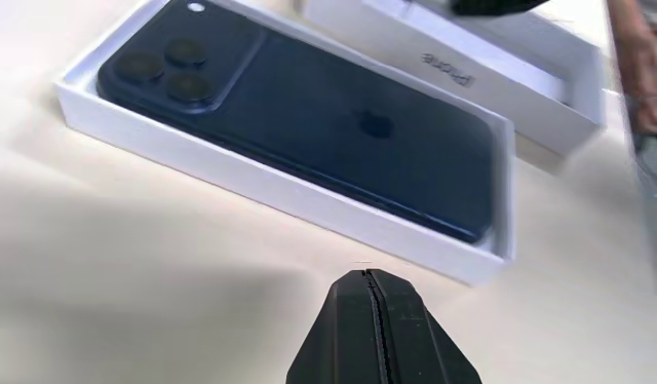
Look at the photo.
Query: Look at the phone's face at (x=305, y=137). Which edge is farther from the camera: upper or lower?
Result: the upper edge
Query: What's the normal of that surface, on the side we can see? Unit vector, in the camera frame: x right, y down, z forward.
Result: (0.30, -0.59, -0.75)
